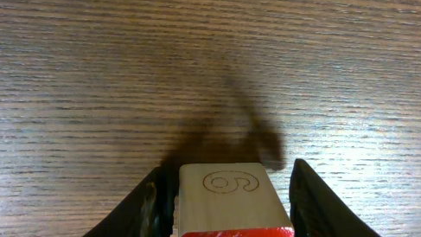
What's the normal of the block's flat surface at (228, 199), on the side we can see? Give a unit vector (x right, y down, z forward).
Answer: (0.02, -0.90, -0.43)
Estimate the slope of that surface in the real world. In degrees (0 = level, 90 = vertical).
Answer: 87 deg
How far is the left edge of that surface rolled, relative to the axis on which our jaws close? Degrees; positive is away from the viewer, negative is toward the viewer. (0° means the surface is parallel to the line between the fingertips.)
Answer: -2
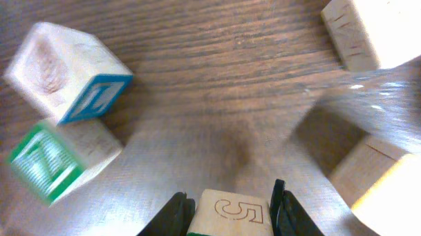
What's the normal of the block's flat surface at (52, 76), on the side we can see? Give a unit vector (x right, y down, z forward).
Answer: (-0.15, 0.19, -0.97)
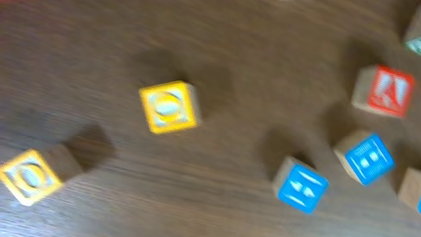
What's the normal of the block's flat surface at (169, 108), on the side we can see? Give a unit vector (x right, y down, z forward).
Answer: (-0.12, 0.07, -0.99)
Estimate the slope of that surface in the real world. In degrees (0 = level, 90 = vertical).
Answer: 1 deg
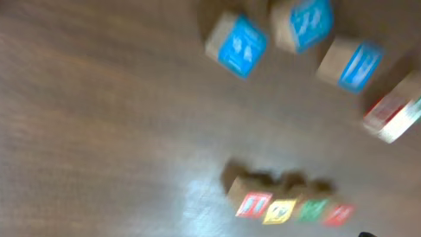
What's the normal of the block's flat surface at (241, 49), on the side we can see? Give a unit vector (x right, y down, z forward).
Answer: (0.29, 0.40, -0.87)
